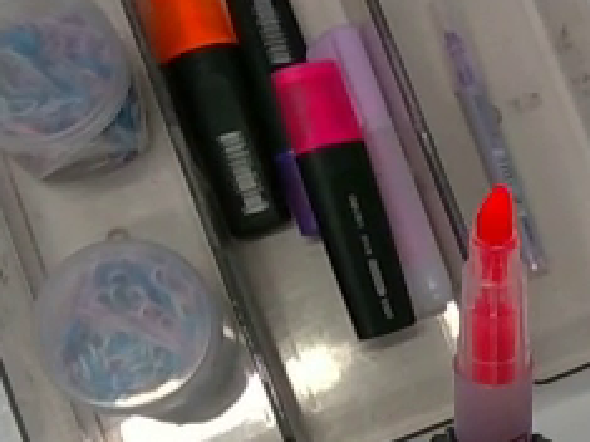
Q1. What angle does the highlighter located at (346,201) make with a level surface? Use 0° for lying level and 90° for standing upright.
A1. 7 degrees.

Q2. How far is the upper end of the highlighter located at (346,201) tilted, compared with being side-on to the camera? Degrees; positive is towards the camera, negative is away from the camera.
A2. -7

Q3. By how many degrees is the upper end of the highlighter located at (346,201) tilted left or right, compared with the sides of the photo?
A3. 19 degrees left.

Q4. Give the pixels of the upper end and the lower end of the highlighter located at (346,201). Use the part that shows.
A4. (298,64) and (392,332)

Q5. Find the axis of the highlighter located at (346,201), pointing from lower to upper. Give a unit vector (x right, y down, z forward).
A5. [-0.32, -0.94, 0.12]

